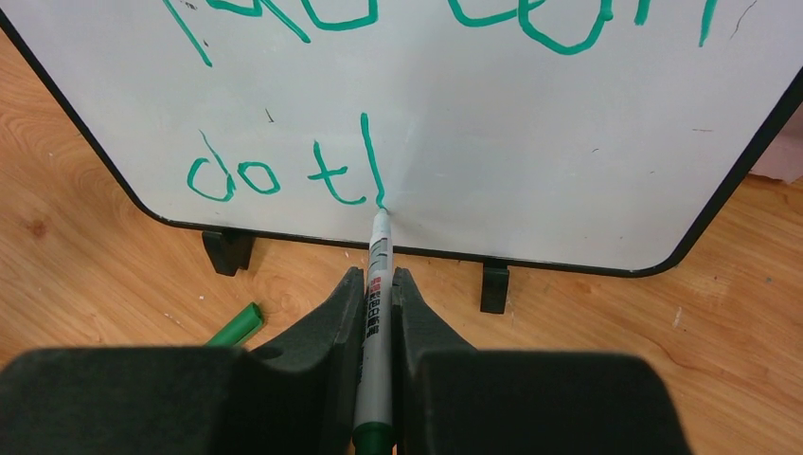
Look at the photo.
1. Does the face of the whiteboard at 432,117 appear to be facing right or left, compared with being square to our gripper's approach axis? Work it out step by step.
Normal (right, down, forward): [-0.17, 0.73, -0.66]
Fingers: [0.00, -0.77, 0.64]
Result: left
